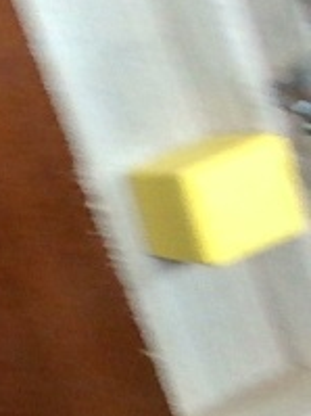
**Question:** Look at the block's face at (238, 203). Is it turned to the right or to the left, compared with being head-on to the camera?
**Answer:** to the right

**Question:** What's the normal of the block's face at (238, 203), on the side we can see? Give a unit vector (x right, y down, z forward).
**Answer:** [0.50, 0.05, -0.87]

